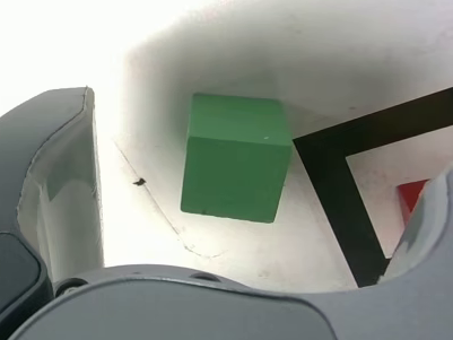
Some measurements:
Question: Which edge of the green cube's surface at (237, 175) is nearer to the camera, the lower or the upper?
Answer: the upper edge

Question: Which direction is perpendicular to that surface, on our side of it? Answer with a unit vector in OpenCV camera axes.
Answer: [0.02, 0.56, -0.83]

